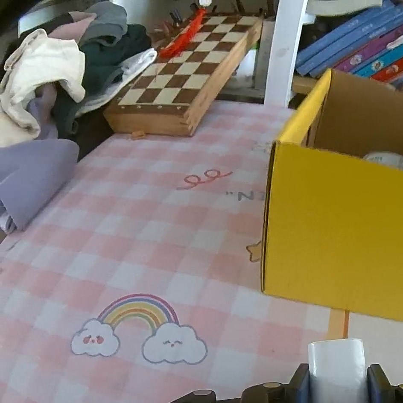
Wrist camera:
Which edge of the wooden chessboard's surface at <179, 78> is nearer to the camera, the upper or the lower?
lower
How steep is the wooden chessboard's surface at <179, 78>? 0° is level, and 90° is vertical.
25 deg
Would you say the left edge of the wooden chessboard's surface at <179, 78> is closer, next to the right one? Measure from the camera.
no
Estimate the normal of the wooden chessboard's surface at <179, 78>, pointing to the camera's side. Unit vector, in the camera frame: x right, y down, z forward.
(-0.25, -0.49, -0.83)
